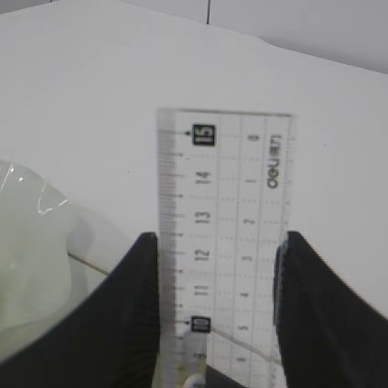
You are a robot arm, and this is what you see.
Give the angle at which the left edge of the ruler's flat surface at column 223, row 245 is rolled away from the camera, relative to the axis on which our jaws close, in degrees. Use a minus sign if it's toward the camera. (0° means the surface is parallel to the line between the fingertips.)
5
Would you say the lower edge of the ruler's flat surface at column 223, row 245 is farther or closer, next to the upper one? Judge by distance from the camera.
Farther
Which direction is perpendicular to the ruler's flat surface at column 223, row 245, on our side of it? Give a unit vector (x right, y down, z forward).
x=-0.12, y=0.40, z=-0.91
